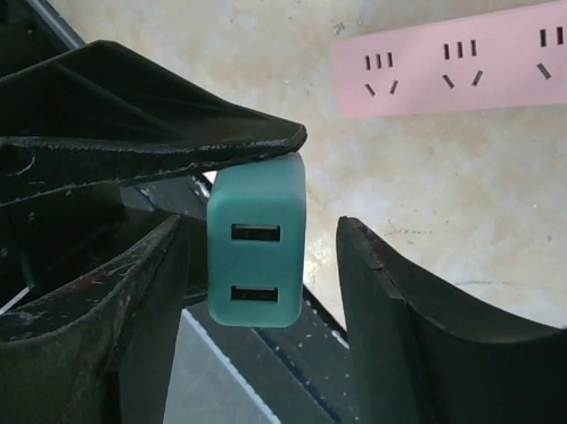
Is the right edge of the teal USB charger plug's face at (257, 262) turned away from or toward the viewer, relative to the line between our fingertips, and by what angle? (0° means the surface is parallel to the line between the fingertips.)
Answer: 2 deg toward the viewer
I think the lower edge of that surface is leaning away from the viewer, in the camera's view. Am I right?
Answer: yes
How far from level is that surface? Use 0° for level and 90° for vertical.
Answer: 32 deg
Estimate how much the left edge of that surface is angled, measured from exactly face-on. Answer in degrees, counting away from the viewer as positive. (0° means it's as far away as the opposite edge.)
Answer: 5
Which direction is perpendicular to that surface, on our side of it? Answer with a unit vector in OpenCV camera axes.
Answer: [-0.02, 0.39, -0.92]
